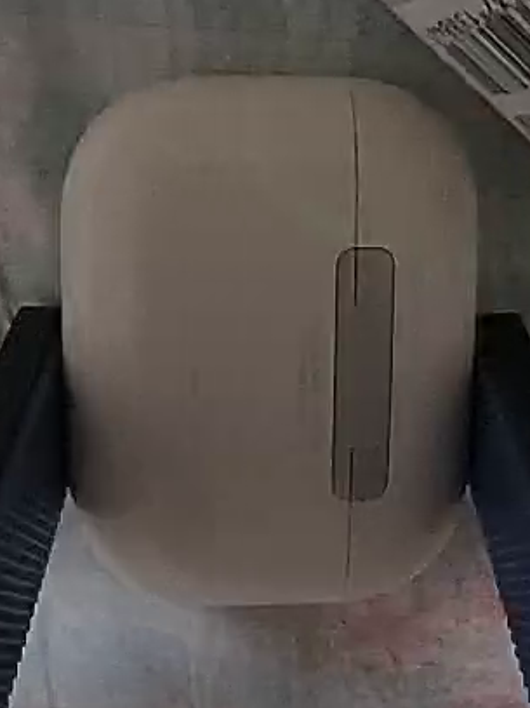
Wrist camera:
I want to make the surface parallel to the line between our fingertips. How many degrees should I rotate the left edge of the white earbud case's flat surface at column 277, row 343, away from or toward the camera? Turn it 1 degree away from the camera
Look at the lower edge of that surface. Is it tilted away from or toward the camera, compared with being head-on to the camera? Away from the camera
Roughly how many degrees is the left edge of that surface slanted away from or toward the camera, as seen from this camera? 2 degrees toward the camera
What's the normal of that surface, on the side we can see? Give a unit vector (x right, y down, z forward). x=0.02, y=0.17, z=-0.99
